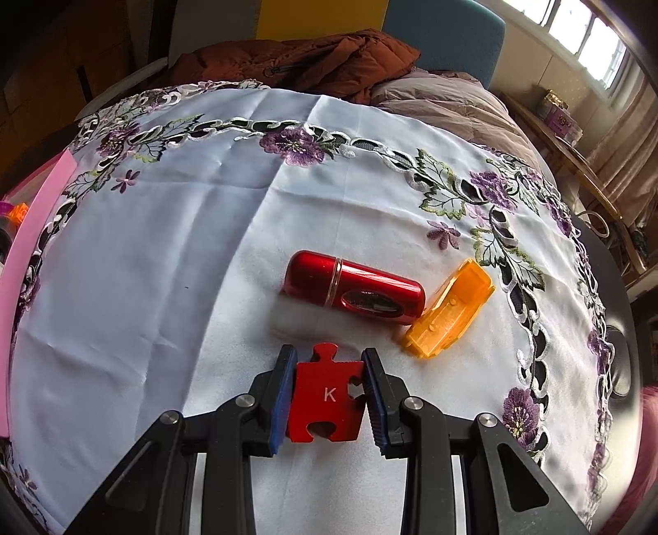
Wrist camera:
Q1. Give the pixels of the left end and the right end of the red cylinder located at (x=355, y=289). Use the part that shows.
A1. (x=286, y=271) and (x=423, y=306)

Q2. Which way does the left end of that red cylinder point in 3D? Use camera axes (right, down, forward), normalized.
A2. x=-0.97, y=-0.25, z=-0.04

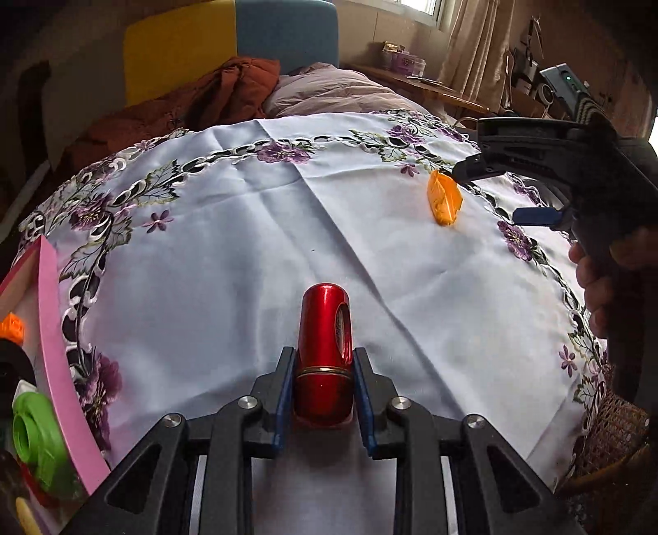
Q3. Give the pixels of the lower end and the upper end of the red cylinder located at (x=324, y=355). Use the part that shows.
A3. (x=323, y=427) and (x=325, y=283)

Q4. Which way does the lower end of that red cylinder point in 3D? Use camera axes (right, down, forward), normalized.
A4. x=0.00, y=0.72, z=-0.69

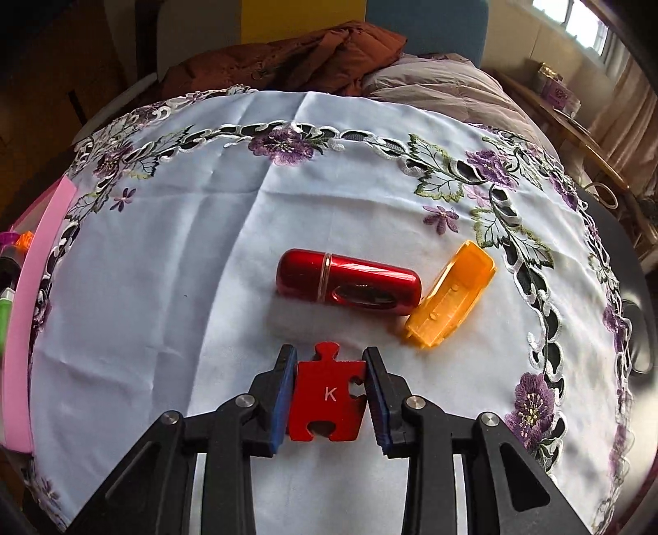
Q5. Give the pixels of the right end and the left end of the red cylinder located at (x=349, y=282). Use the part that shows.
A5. (x=420, y=295) and (x=277, y=271)

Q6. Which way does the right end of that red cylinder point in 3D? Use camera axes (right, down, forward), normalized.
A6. x=0.99, y=0.16, z=-0.02

